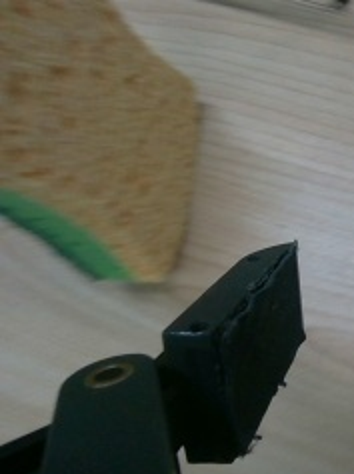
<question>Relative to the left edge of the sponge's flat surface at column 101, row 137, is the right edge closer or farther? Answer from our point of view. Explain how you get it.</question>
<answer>Normal (right, down, forward): x=0.85, y=-0.01, z=-0.53
Result: Farther</answer>
